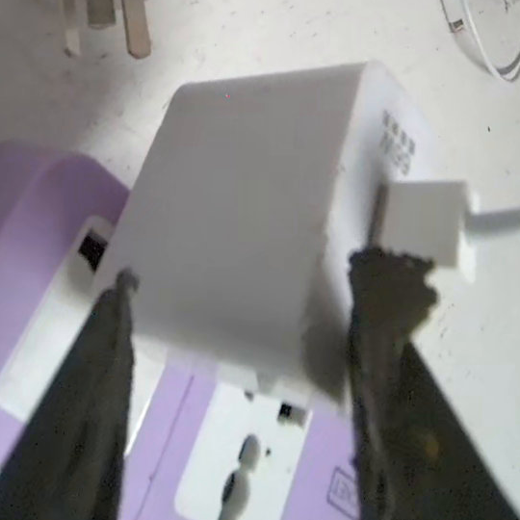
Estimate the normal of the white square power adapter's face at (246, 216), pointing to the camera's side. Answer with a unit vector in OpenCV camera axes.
x=-0.52, y=-0.41, z=-0.75
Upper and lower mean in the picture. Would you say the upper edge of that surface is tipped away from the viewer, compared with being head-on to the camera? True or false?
true
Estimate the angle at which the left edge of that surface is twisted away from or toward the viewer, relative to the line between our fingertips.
away by 33°
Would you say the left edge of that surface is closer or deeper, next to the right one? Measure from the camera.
deeper
